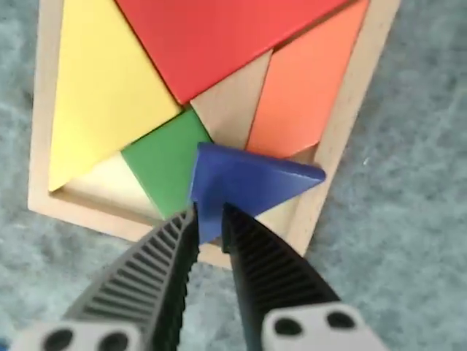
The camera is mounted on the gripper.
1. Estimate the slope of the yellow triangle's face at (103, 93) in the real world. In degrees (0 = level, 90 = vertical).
3°
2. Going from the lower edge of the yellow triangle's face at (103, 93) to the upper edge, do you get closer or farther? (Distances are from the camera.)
closer
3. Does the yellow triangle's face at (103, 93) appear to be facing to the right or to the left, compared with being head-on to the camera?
left
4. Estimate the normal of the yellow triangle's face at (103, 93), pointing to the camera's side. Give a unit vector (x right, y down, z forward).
x=-0.08, y=0.38, z=-0.92
